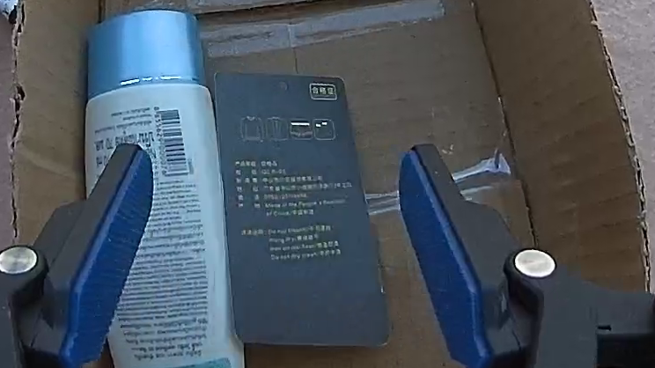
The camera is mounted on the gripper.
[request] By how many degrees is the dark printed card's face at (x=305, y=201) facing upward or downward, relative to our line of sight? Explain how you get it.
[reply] Normal (right, down, forward): (0.10, -0.22, -0.97)
Result: Up by 11 degrees
